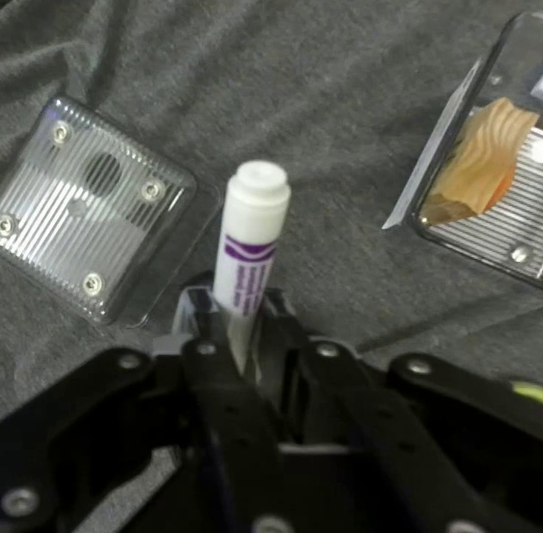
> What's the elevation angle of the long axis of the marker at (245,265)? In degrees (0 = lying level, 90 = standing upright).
43°
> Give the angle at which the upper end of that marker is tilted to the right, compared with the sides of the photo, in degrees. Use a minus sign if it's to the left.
7
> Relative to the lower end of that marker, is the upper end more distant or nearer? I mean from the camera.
nearer
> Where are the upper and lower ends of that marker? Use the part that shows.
(259,160) and (232,370)
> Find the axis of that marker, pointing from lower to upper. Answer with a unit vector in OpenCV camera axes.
x=0.12, y=-0.72, z=-0.68
